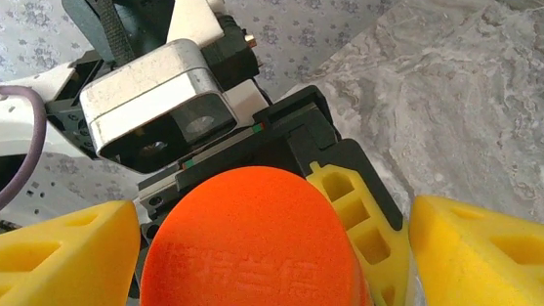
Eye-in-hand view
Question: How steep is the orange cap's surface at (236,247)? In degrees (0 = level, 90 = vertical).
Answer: 23 degrees.

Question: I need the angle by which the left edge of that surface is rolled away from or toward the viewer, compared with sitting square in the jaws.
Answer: Away by 14 degrees.

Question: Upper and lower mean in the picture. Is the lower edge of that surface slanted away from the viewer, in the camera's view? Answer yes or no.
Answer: No.

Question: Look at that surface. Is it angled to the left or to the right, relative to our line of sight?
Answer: Left.

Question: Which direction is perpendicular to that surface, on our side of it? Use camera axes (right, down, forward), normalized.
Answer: [-0.25, -0.49, -0.84]

